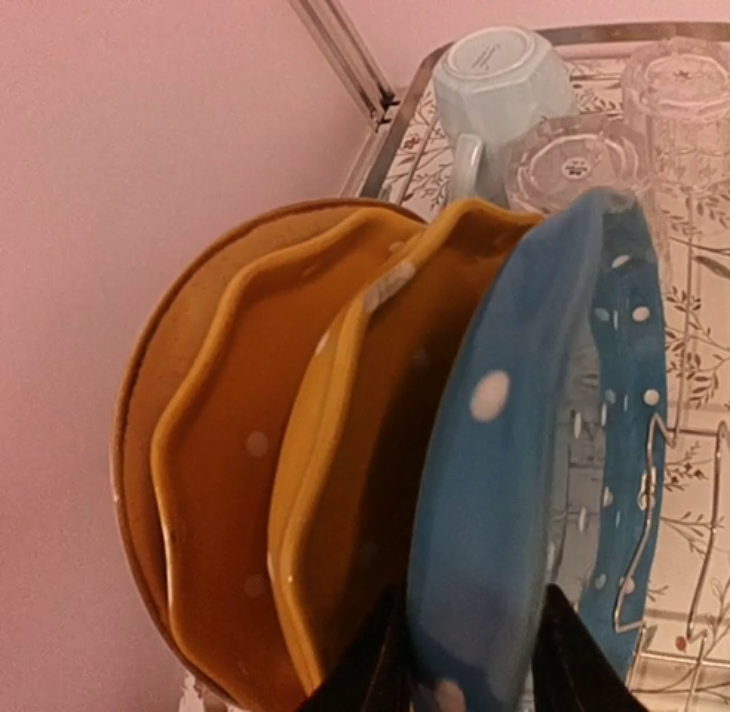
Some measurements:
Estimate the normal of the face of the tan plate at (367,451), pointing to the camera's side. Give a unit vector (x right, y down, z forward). x=0.72, y=0.00, z=-0.70
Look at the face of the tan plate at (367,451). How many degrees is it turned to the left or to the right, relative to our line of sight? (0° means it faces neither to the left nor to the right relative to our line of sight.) to the right by 47°
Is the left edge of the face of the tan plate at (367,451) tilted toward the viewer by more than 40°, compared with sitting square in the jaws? yes
